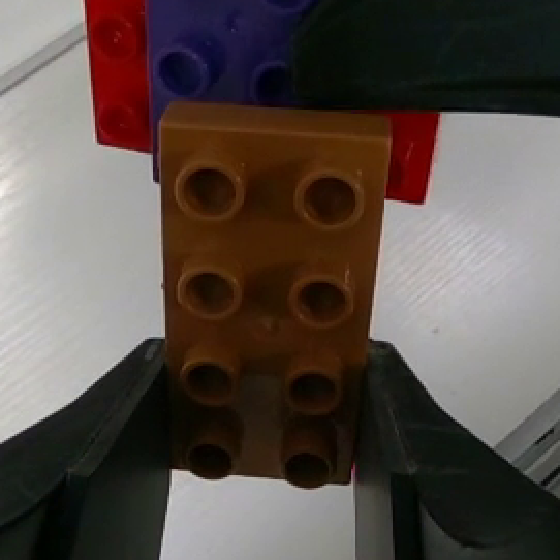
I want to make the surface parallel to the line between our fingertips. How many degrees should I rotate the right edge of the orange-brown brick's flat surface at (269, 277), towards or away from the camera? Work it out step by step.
Normal (right, down, forward): x=-0.06, y=0.43, z=-0.90
Line between the fingertips: x=1.00, y=0.01, z=-0.01
Result: turn it away from the camera by 3 deg
